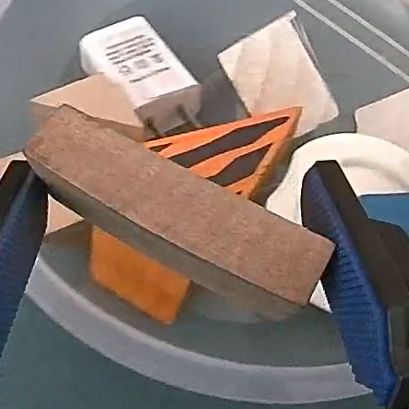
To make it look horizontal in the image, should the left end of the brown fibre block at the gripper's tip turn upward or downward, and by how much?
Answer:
turn it down by 30°
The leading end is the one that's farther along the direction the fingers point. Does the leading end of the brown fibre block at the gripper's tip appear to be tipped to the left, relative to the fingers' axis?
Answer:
yes
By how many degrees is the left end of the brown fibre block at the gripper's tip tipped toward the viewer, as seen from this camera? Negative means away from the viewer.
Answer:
-10
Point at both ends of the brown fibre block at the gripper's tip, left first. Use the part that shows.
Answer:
(x=35, y=131) and (x=314, y=290)
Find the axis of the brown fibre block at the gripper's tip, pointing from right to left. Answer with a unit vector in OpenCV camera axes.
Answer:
[-0.87, -0.49, 0.12]
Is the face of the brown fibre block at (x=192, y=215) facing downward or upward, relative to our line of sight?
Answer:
up
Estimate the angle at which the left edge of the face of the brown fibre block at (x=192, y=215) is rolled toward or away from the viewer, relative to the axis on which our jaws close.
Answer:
away by 2°
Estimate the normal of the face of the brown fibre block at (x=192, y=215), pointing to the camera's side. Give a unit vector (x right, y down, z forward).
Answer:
[0.02, -0.31, -0.95]
